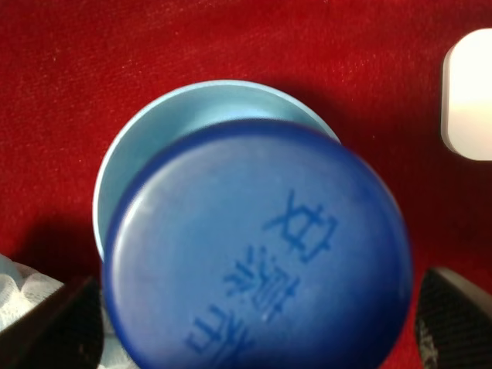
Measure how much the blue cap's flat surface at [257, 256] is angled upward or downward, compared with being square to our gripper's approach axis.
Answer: upward by 16 degrees
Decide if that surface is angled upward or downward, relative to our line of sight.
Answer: downward
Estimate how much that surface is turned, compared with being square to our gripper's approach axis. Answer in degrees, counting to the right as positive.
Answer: 0
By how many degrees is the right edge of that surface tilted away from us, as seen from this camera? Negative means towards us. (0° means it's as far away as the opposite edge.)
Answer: 1
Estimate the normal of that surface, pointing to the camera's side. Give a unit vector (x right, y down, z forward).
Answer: [0.00, 0.12, -0.99]
